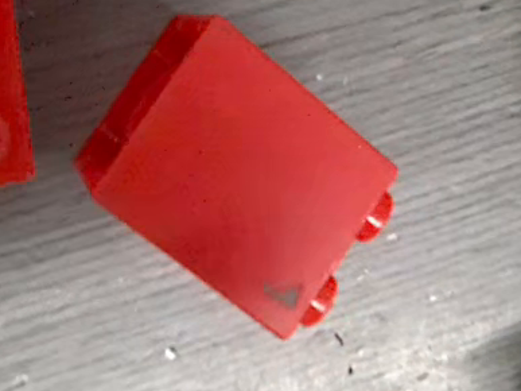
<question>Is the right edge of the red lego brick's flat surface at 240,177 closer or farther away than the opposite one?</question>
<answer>Farther away.</answer>
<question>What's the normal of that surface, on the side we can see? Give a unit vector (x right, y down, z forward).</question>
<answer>[0.30, 0.21, -0.93]</answer>
